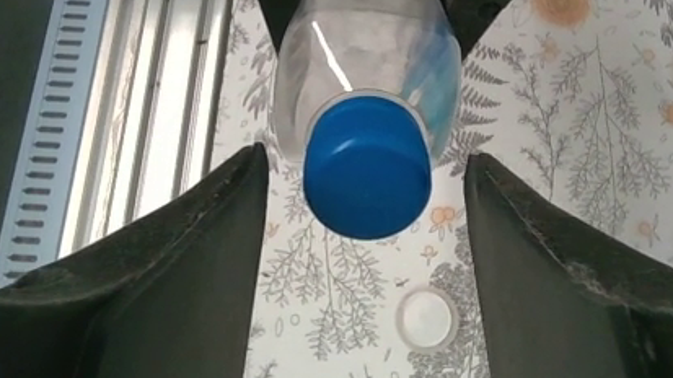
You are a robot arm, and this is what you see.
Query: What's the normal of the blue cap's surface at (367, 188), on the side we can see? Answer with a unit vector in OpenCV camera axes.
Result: (-0.03, 0.49, -0.87)
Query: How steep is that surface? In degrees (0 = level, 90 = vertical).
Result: 39°
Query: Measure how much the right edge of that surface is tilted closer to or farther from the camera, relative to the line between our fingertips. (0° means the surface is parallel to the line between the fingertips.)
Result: farther from the camera by 1°
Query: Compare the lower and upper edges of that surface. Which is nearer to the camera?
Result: the upper edge
